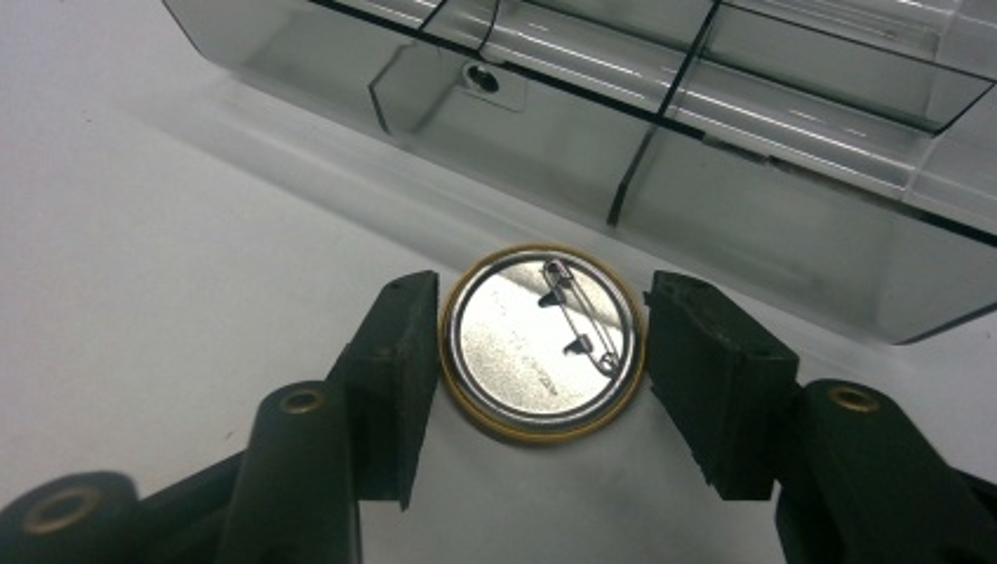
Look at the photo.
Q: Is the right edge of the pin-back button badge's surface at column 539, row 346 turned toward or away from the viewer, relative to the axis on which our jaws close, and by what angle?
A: 3 deg toward
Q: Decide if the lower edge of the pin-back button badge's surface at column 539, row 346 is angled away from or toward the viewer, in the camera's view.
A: toward
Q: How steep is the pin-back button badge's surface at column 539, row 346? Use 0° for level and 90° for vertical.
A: 2 deg
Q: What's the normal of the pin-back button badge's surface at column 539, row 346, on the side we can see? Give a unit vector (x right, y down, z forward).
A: [-0.04, -0.39, -0.92]
